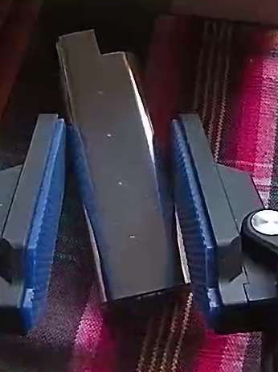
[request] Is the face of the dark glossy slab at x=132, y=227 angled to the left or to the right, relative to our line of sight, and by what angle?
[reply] 5° left.
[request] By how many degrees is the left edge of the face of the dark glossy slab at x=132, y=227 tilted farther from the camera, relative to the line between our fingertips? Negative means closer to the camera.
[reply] 7
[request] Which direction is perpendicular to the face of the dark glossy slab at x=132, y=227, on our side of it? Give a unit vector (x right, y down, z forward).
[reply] [-0.07, -0.20, -0.98]
